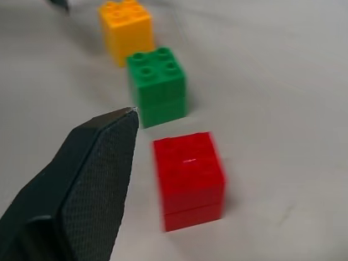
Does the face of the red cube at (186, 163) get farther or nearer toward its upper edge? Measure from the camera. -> farther
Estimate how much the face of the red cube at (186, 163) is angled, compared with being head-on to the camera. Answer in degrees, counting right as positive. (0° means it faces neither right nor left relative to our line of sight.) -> 0
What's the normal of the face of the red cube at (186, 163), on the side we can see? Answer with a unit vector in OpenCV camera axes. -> (-0.03, -0.58, -0.82)
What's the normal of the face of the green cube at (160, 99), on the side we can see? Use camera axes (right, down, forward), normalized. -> (0.32, 0.70, -0.64)
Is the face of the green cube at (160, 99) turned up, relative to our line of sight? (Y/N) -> N
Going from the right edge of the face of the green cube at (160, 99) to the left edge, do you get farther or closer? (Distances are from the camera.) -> closer
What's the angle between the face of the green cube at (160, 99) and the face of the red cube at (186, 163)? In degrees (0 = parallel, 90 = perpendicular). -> 84 deg
